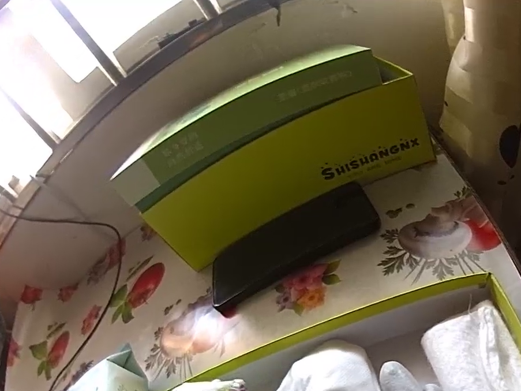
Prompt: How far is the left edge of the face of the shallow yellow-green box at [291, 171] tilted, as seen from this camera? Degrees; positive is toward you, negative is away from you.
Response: 7

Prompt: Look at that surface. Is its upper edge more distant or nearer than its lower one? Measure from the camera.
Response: nearer

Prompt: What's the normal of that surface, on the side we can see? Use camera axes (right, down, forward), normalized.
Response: (0.06, 0.49, -0.87)

